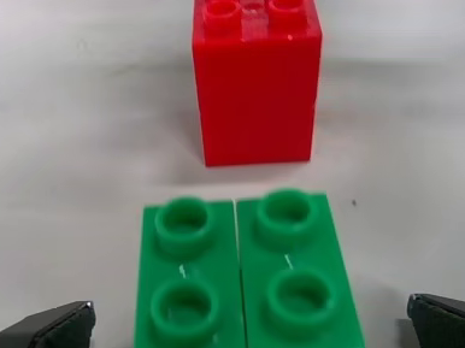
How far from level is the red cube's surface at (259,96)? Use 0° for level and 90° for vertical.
89 deg
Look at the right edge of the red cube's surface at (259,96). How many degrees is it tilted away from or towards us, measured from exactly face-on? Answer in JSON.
{"direction": "away", "degrees": 4}
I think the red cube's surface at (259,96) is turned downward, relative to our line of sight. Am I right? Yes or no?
Yes
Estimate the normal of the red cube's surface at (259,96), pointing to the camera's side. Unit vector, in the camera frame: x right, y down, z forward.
(0.01, 0.63, -0.78)
